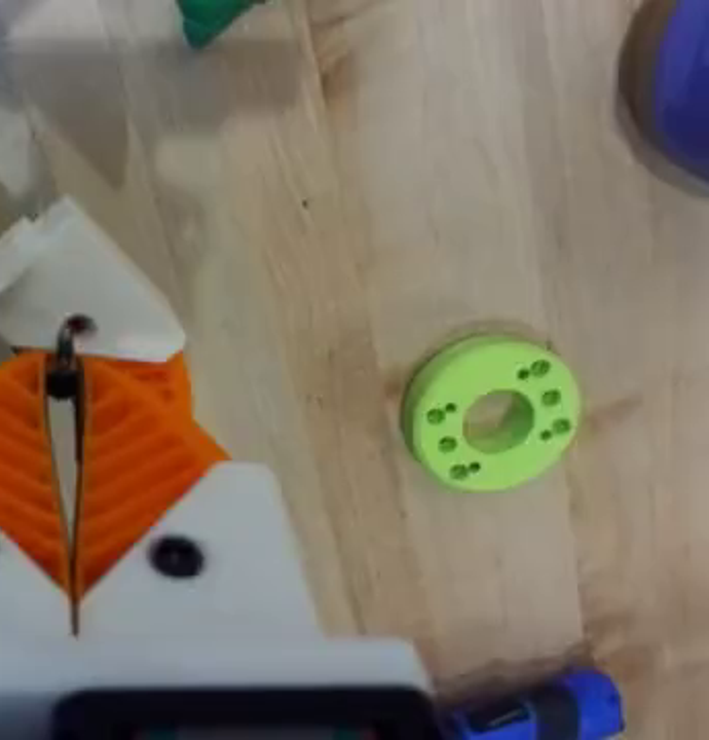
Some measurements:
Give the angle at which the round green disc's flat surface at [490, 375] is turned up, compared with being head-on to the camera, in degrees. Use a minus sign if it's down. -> -23
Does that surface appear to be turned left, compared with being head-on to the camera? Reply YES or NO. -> NO
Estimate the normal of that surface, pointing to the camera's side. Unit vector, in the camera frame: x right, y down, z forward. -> (0.34, 0.34, -0.88)
